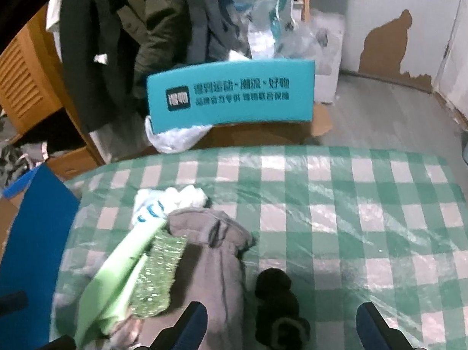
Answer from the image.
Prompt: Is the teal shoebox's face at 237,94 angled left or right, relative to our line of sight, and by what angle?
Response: left by 6 degrees

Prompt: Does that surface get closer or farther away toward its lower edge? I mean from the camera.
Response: farther away

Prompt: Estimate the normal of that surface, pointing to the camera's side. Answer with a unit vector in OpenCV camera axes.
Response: (-0.11, 0.47, -0.88)

